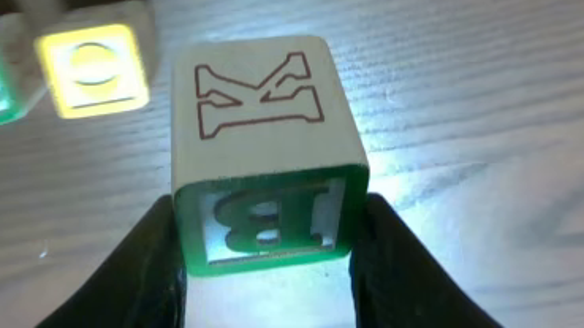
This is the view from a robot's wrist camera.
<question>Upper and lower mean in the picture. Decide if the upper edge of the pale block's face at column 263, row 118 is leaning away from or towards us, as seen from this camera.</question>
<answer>away</answer>
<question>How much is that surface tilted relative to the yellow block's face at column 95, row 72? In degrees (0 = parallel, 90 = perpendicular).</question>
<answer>66°</answer>
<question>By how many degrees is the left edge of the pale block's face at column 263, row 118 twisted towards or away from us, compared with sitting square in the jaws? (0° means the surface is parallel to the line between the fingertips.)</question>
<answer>2° away</answer>
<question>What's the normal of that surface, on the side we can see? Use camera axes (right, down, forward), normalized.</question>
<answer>(0.02, -0.56, -0.83)</answer>
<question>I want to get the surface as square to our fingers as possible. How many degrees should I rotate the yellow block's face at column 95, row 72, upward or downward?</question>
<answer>turn it 8° down</answer>
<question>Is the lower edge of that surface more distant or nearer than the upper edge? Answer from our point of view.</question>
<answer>more distant</answer>
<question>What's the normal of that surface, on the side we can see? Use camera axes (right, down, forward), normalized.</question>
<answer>(0.09, 0.52, -0.85)</answer>
